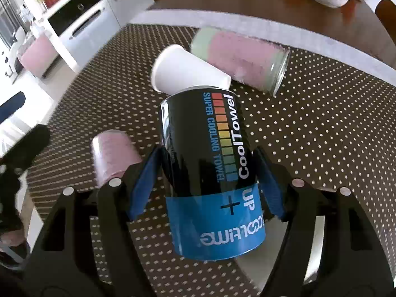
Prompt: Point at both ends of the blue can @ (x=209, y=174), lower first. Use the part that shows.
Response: (x=219, y=259) and (x=200, y=86)

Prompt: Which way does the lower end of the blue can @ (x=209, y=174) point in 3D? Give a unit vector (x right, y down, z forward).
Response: x=0.09, y=0.98, z=-0.18

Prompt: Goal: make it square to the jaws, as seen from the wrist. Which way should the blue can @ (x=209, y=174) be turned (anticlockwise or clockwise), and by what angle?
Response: Turn it 8° clockwise.

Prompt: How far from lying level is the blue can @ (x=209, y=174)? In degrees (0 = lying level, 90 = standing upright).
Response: 9°.

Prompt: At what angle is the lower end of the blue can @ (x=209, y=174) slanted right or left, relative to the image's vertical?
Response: 6° right.

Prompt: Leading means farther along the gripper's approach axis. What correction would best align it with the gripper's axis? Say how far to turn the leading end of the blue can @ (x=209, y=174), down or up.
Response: Turn it 51° down.

